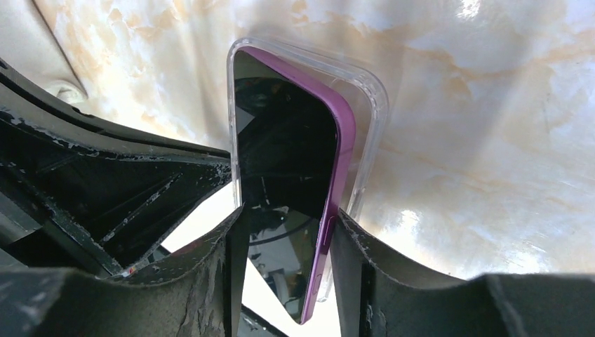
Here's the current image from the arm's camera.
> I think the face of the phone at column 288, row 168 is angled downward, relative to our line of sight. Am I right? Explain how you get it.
Normal (right, down, forward): x=-0.59, y=0.33, z=-0.73
Result: Yep.
